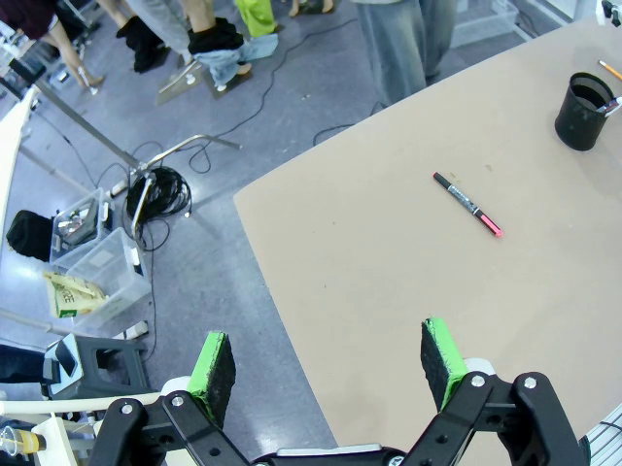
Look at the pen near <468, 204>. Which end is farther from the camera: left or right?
the left end
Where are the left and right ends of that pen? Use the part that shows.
<433, 173> and <502, 236>
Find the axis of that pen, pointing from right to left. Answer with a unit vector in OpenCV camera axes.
(-0.55, -0.67, 0.50)
